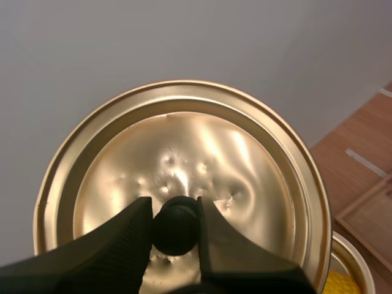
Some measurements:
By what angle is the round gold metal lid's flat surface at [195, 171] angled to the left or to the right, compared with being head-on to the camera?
Left by 4°.

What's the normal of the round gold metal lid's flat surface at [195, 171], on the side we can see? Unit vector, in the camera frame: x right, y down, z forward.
x=-0.07, y=-0.14, z=-0.99

